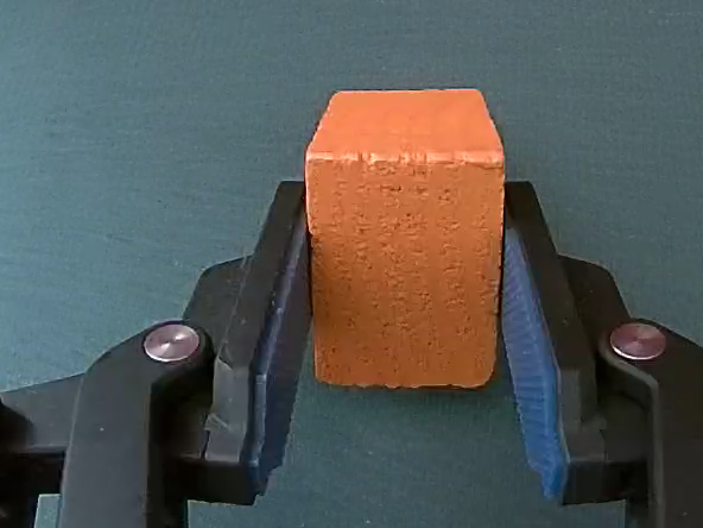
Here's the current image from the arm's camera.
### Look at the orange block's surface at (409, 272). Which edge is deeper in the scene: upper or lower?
the lower edge

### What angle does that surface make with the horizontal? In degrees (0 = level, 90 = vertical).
50 deg

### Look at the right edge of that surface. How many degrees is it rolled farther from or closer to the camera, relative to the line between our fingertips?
closer to the camera by 2 deg

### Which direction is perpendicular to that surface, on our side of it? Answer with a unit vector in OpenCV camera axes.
[-0.10, 0.47, -0.88]

